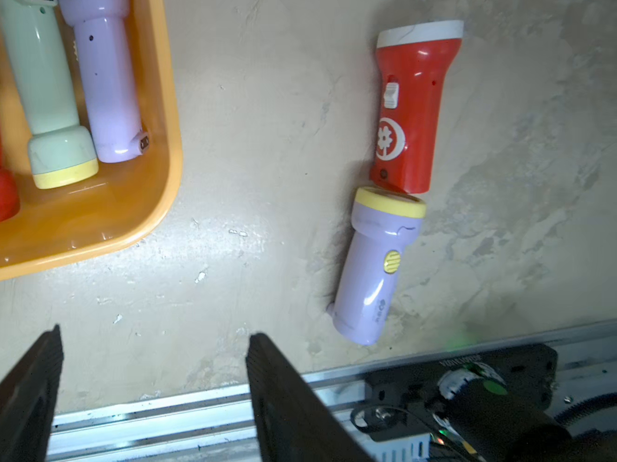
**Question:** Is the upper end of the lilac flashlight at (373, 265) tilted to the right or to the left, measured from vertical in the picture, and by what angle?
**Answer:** To the right by 16 deg.

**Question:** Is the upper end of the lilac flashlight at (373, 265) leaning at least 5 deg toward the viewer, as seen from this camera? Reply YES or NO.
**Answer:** YES

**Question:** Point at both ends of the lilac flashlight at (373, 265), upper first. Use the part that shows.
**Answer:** (394, 191) and (352, 340)

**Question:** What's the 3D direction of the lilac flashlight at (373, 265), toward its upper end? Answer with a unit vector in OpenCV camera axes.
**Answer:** (0.24, -0.93, -0.28)

